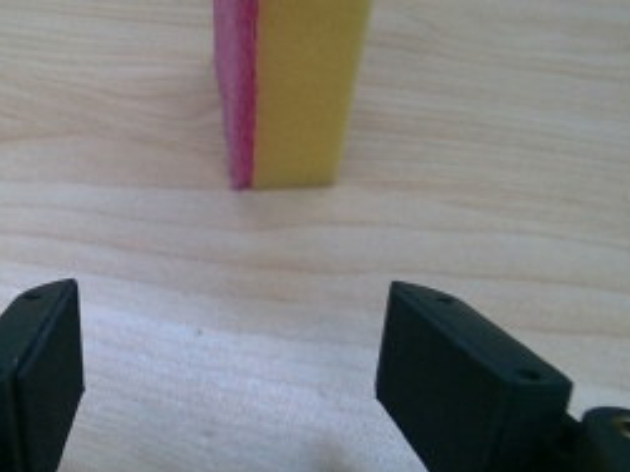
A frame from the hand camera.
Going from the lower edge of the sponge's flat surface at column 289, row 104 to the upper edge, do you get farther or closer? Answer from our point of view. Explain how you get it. Normal (right, down, forward): x=0.15, y=0.77, z=-0.62
Result: Closer
